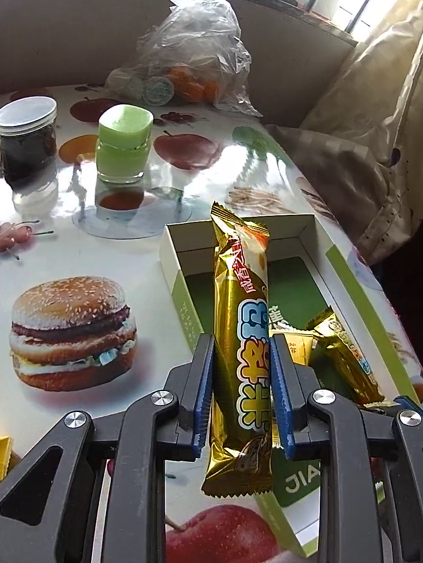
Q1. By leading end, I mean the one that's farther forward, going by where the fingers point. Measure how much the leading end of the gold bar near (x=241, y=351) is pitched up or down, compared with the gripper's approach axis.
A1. 45 deg up.

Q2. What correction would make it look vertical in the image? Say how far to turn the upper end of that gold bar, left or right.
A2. Turn it 1 deg left.

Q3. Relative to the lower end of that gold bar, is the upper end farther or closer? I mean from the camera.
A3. Farther.

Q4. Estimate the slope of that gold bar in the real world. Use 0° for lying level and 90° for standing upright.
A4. 6 deg.

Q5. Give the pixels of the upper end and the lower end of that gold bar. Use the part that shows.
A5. (x=242, y=202) and (x=239, y=498)

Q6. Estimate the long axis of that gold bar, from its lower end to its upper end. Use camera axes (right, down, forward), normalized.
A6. (0.06, -0.89, 0.45)

